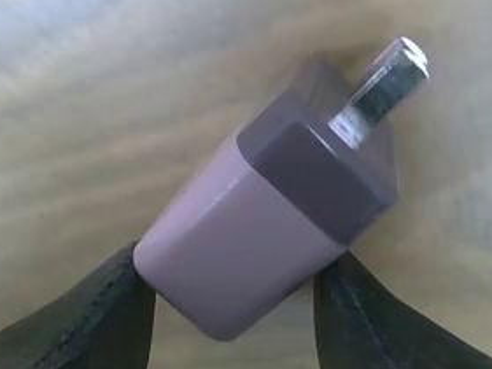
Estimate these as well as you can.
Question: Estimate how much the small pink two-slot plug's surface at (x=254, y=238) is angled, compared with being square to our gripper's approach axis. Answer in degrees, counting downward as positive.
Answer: -29

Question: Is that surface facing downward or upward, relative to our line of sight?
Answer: down

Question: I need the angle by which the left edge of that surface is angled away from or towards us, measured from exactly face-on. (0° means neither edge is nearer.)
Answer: 7 degrees away

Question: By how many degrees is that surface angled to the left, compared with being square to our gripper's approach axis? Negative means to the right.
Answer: 7

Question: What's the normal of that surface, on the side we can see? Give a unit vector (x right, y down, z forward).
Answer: [-0.12, 0.37, -0.92]

